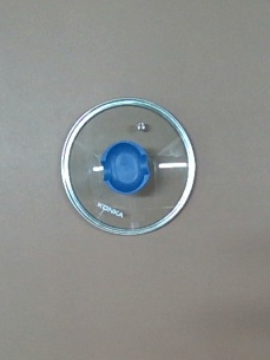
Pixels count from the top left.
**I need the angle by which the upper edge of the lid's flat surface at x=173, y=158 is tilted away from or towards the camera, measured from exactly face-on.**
away from the camera by 3 deg

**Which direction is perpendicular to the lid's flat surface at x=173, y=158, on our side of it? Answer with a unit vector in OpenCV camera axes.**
x=-0.06, y=-0.01, z=-1.00

